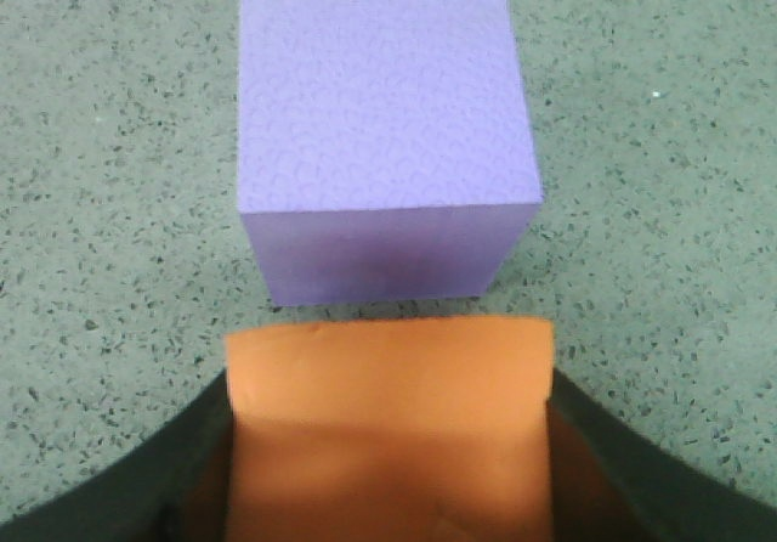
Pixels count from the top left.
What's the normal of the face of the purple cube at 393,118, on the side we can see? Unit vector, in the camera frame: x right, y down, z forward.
x=0.05, y=-0.36, z=-0.93
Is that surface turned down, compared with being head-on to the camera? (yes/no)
no
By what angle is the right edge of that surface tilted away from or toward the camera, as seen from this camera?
away by 4°
